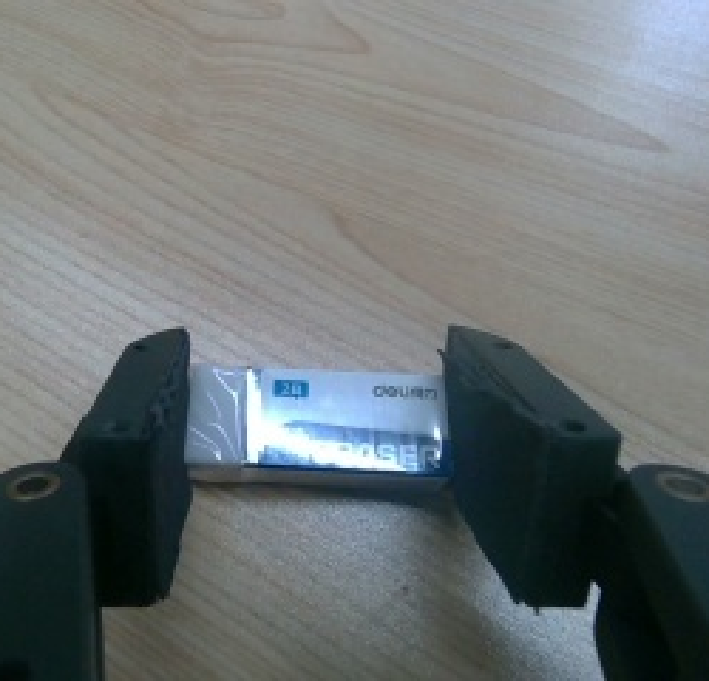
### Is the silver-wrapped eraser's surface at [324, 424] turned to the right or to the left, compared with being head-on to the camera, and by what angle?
2° right

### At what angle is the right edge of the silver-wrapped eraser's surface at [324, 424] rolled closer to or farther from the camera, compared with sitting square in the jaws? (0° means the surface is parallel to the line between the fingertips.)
4° closer

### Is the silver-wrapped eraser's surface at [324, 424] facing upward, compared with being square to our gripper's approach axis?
yes

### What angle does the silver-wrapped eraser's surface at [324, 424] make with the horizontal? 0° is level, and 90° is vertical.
6°

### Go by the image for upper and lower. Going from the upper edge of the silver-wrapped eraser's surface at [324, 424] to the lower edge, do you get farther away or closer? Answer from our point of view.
closer

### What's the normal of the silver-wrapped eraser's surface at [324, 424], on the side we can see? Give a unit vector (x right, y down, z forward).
x=0.08, y=-0.32, z=-0.94

